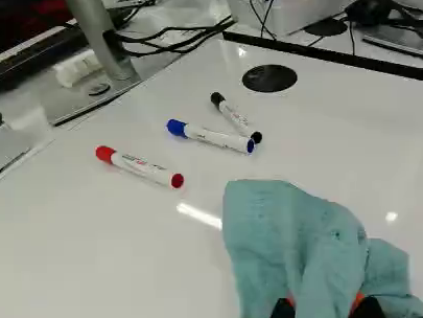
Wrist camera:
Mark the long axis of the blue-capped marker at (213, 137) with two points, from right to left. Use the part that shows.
(254, 147) and (166, 126)
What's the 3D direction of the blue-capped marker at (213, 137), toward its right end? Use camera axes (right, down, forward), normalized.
x=0.77, y=0.16, z=-0.61
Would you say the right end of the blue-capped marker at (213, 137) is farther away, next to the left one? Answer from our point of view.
no
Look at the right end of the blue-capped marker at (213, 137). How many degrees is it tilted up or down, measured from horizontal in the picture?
down by 13 degrees
